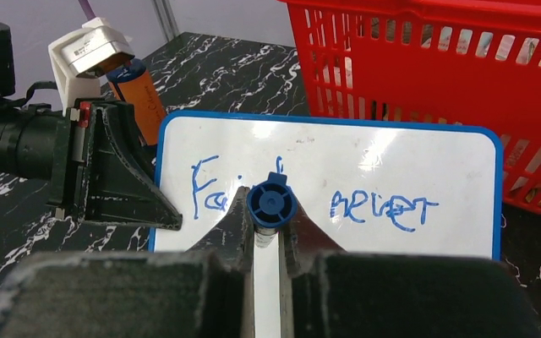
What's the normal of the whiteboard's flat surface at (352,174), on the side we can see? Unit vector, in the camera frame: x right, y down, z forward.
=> x=-0.13, y=-0.04, z=-0.99
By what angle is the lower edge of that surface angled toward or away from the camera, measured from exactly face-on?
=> 1° toward
